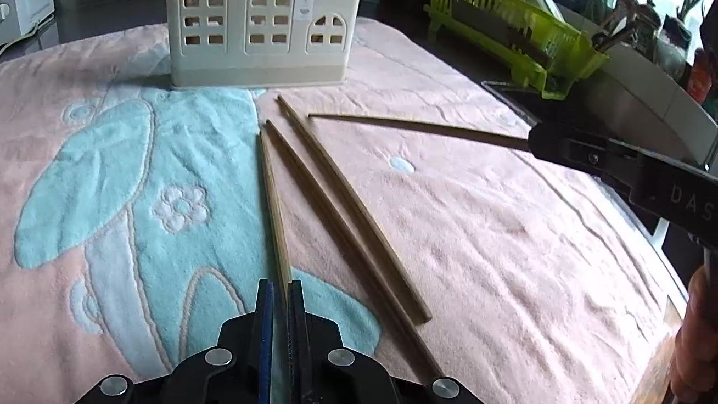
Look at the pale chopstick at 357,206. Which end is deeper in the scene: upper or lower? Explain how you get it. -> Ends: lower 429,320; upper 279,95
Axis, upper to lower (right, down, forward): (0.47, 0.68, -0.56)
Result: upper
